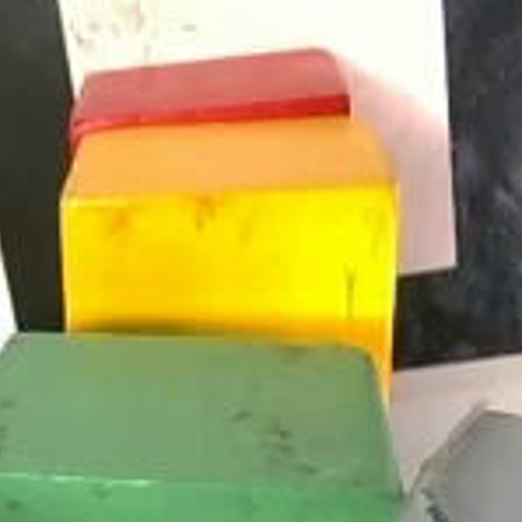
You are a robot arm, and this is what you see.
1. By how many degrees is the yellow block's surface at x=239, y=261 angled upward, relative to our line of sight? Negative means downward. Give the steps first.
Normal (right, down, forward): (0.01, 0.07, -1.00)
Result: -4
